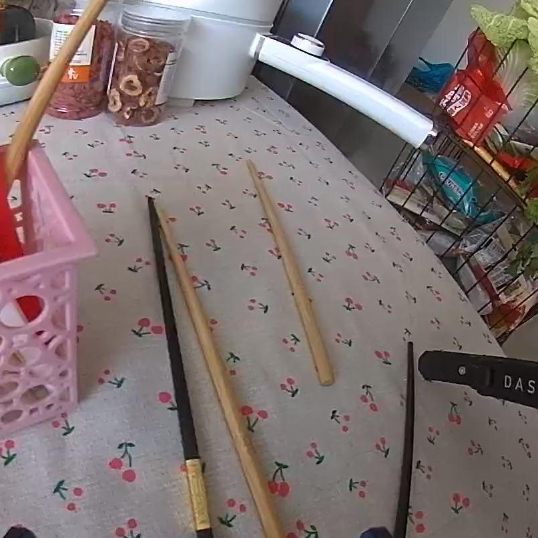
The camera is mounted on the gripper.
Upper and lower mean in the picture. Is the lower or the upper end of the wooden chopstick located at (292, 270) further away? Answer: Upper
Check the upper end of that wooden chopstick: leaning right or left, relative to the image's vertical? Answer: Left
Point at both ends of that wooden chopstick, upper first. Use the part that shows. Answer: (249, 159) and (327, 385)
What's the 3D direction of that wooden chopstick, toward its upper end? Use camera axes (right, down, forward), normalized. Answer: [-0.21, -0.71, 0.67]
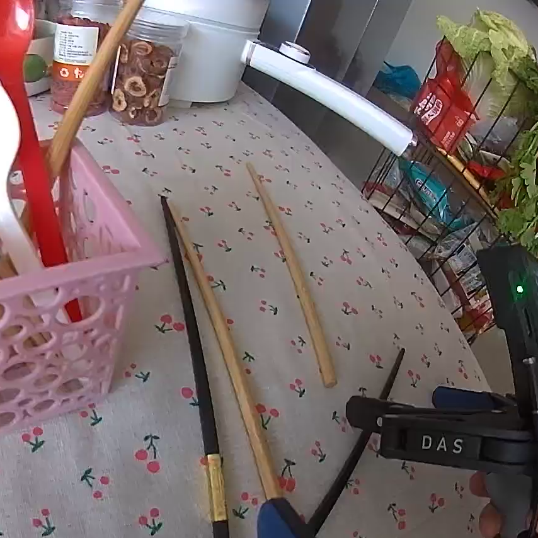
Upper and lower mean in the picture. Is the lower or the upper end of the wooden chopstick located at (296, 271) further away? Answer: Upper
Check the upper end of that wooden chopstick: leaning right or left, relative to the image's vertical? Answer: Left
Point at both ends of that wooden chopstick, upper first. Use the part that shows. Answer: (248, 162) and (331, 386)
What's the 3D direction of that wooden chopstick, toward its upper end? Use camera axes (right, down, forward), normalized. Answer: [-0.22, -0.73, 0.65]
